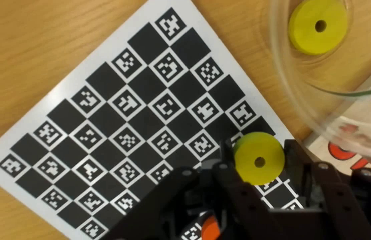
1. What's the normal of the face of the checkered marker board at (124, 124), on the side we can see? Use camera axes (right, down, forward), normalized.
[-0.05, 0.30, -0.95]
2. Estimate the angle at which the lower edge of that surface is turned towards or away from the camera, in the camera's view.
19° away
